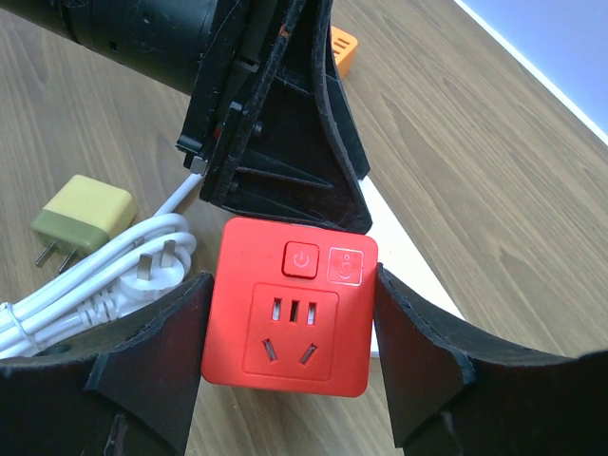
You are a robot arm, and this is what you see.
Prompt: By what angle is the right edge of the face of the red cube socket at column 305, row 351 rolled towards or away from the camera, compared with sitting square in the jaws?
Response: 8° away

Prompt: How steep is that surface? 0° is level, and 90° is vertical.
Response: 18°

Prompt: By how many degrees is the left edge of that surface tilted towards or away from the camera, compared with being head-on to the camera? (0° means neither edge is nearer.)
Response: 7° towards

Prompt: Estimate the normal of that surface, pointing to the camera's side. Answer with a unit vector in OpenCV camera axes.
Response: (0.12, -0.25, -0.96)

